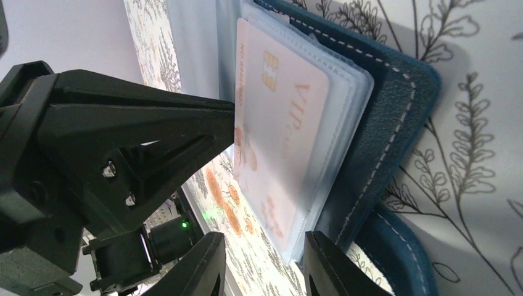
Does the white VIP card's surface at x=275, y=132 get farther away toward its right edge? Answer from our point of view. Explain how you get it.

Normal (right, down, forward): (-0.86, 0.29, -0.42)
Result: No.

